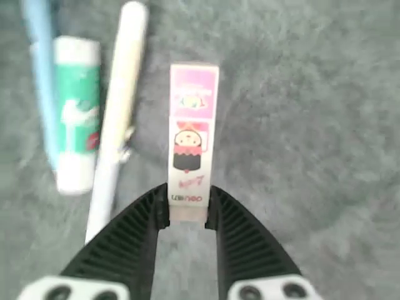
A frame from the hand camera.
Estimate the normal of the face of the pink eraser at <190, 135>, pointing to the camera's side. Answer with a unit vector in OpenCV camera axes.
[-0.03, 0.30, -0.95]
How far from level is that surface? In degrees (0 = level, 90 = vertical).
4 degrees
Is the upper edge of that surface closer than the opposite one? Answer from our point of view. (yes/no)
yes
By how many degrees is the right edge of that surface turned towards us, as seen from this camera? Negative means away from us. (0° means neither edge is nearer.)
4
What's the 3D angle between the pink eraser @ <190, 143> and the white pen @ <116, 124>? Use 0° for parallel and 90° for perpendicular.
11 degrees
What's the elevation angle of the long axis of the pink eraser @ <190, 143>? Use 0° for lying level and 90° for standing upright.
3 degrees
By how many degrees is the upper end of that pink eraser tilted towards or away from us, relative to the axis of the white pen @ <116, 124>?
1 degree towards
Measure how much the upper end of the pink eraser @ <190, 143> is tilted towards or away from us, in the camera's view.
18 degrees towards
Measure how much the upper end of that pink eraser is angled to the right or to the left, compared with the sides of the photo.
3 degrees right
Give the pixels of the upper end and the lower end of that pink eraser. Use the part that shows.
<193, 63> and <186, 221>
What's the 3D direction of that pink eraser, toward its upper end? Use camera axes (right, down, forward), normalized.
[0.05, -0.95, -0.31]
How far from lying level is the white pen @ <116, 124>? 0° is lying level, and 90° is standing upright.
2 degrees
